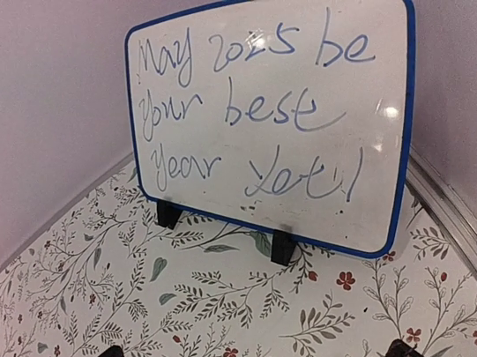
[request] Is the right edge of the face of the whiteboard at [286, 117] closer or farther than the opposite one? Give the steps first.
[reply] Normal (right, down, forward): x=-0.56, y=0.29, z=-0.78
Result: Closer.
